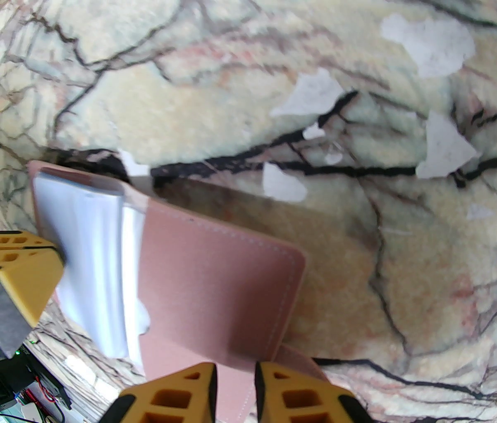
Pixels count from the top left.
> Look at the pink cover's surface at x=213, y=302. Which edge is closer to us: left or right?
The right edge
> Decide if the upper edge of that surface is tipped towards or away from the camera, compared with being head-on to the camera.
Towards the camera
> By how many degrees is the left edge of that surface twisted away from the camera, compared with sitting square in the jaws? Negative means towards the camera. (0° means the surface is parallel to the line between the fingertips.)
24
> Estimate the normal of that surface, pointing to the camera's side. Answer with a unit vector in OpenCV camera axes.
x=-0.38, y=0.19, z=-0.91
